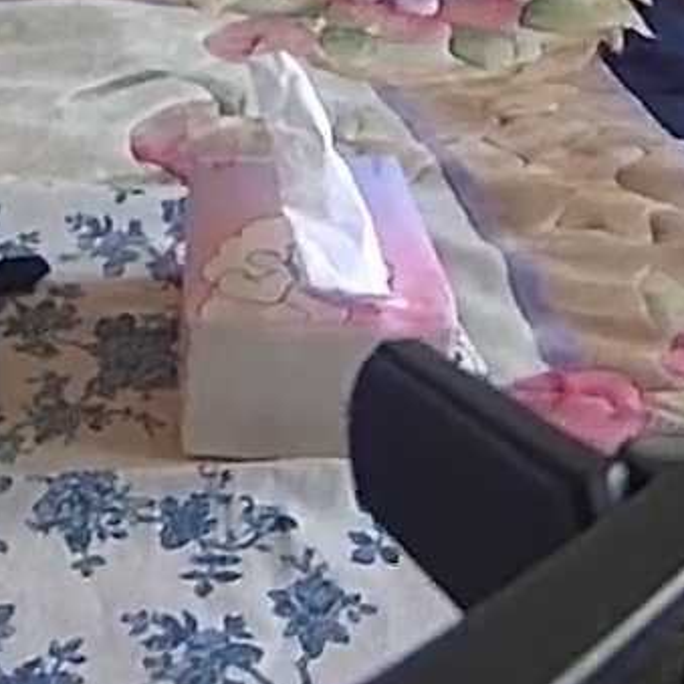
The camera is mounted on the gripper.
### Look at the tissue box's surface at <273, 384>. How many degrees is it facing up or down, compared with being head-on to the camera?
21 deg down

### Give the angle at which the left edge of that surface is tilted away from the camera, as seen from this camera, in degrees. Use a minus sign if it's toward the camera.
-2

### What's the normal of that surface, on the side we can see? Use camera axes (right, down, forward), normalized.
(0.08, 0.33, -0.94)

